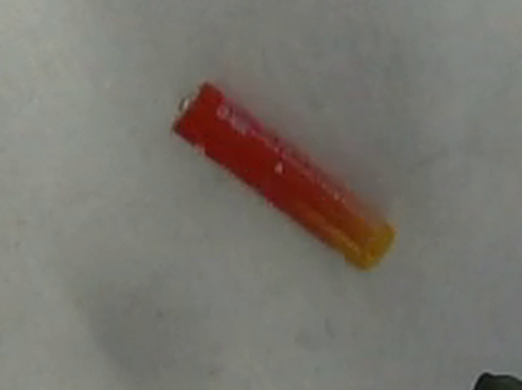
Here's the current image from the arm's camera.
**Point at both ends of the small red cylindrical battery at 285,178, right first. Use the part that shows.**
385,254 and 185,103

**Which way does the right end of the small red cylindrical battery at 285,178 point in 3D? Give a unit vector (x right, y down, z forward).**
x=0.78, y=0.58, z=0.22

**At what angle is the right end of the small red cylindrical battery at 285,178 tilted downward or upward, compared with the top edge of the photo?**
Downward by 37 degrees

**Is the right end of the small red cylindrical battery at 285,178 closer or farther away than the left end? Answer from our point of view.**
Farther away

